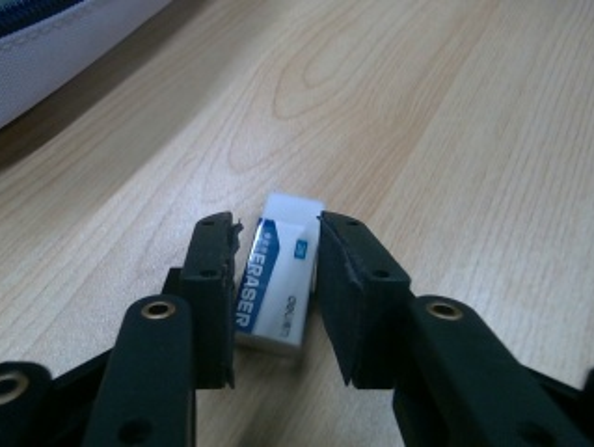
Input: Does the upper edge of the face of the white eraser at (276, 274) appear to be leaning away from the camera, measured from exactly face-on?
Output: yep
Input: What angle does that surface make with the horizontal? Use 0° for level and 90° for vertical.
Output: 2 degrees
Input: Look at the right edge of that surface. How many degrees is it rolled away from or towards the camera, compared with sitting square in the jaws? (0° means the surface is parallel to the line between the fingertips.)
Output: 2 degrees away
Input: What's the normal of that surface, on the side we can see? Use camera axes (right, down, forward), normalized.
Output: (0.16, -0.53, -0.83)
